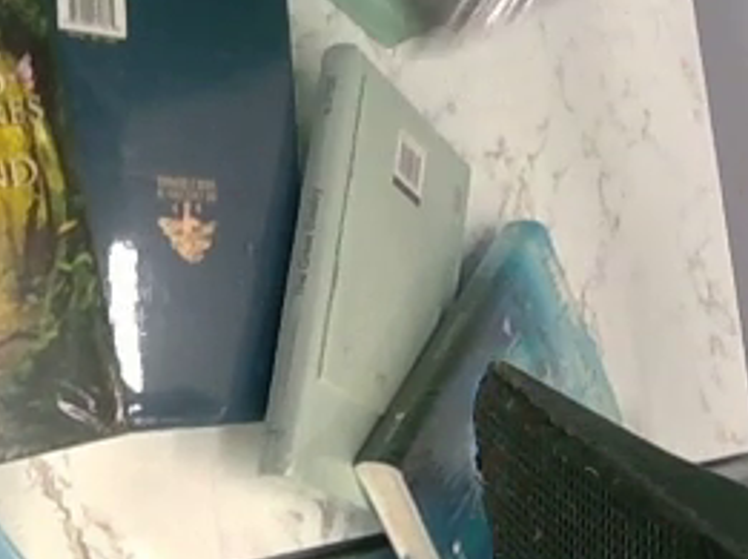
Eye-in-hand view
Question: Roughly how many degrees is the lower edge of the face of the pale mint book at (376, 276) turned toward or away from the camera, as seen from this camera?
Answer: Toward by 3°

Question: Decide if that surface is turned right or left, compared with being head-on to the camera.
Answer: Right

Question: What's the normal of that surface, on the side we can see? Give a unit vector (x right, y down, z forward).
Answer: (0.88, -0.02, -0.47)

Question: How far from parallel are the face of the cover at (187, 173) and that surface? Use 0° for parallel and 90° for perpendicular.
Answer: 16°

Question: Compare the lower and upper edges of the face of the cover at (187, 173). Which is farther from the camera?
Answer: Upper

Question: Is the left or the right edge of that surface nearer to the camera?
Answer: Left

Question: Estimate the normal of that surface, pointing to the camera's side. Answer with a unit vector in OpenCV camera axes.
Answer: (0.72, -0.10, -0.68)

